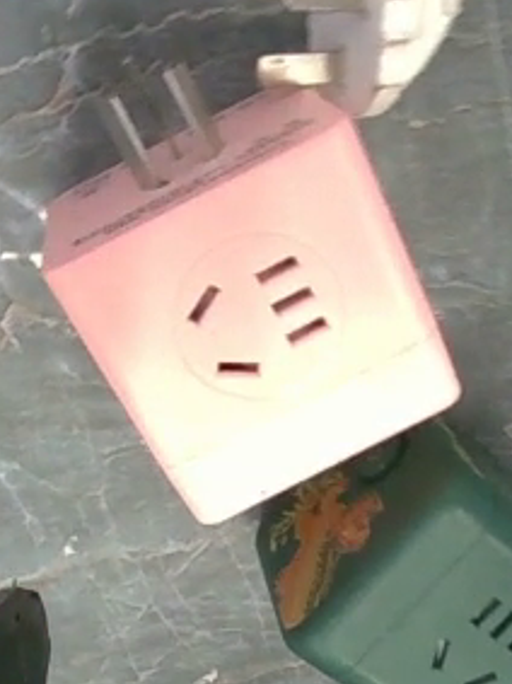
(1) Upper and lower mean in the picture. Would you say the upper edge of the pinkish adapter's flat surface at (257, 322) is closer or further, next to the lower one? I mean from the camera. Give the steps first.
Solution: Normal (right, down, forward): x=0.14, y=0.33, z=-0.93
Result: closer
